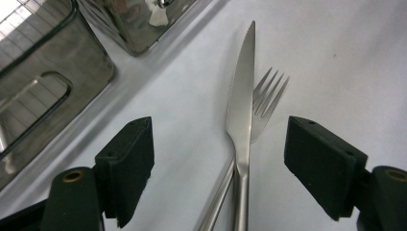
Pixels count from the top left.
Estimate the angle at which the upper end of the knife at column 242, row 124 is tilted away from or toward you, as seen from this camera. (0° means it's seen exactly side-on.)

Away from me by 5°.

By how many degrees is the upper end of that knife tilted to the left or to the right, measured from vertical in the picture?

To the right by 2°.

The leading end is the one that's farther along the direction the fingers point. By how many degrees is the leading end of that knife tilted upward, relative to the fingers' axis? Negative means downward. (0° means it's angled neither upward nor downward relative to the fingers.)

66

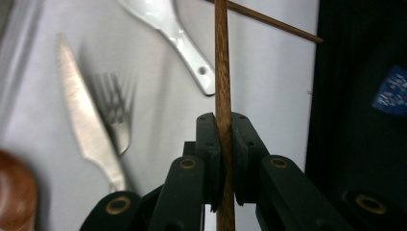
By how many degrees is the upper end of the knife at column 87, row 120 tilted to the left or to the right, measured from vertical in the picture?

To the left by 23°.

